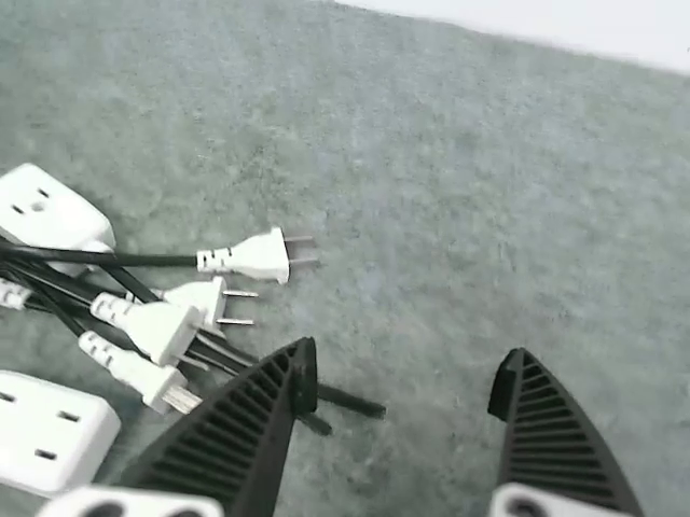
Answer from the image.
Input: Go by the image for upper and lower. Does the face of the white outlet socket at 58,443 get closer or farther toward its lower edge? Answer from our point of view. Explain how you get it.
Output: Normal (right, down, forward): (0.15, -0.50, -0.86)
Result: Closer
